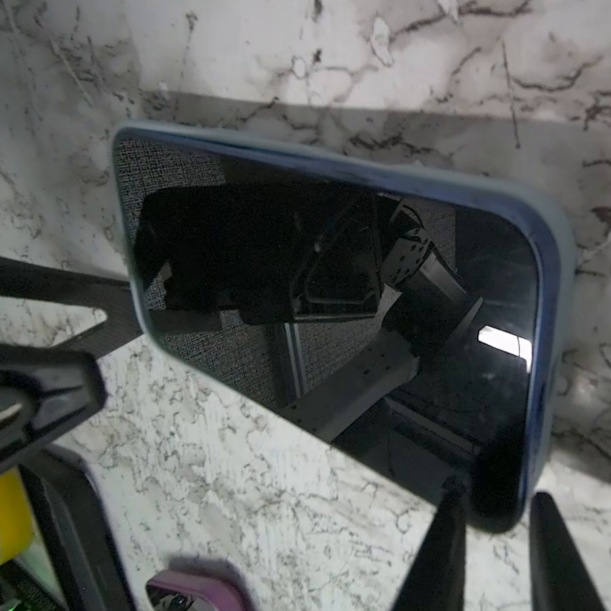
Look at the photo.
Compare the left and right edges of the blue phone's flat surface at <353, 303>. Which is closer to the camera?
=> right
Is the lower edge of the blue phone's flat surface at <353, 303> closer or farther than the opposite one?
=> farther
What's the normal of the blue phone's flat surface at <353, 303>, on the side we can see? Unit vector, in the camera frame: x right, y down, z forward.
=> x=-0.73, y=0.29, z=-0.63
